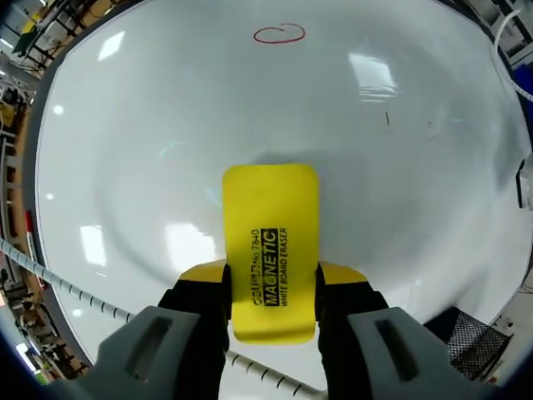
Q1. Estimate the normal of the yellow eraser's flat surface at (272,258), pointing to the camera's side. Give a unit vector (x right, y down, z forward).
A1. [-0.04, -0.01, -1.00]

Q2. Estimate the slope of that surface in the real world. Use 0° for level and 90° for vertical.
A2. 2 deg.

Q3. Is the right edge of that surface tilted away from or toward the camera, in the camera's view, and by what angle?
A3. 0 deg.

